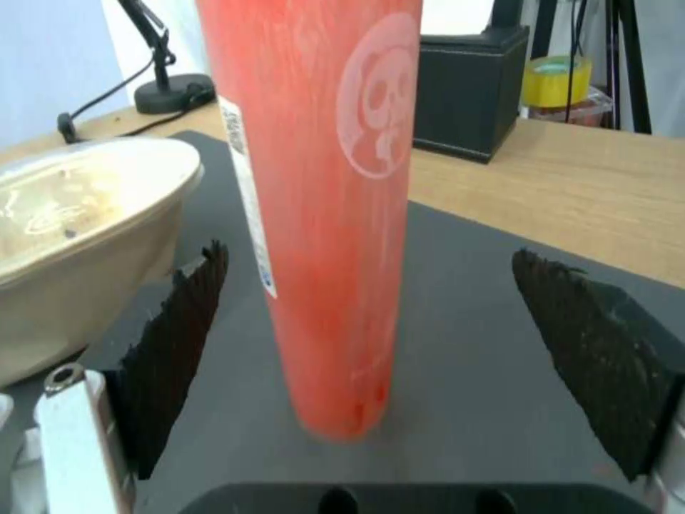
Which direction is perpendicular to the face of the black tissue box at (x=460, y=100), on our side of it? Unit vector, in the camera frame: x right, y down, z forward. (-0.53, 0.47, -0.71)
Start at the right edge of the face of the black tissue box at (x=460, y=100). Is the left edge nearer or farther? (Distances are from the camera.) Farther
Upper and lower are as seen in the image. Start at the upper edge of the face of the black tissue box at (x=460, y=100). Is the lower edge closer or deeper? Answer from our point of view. Deeper
